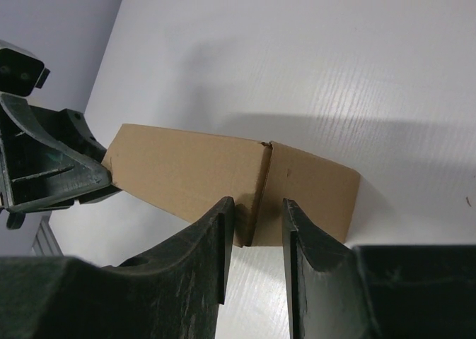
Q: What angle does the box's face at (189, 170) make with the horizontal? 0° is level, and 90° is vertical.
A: 1°.
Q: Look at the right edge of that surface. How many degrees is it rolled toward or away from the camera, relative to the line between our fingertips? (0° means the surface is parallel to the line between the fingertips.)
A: 39° toward.
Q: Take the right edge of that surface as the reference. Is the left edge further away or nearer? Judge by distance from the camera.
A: Further away.
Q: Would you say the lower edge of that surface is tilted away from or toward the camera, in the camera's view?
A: Toward.
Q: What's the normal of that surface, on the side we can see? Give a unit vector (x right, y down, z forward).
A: [-0.70, -0.22, -0.68]
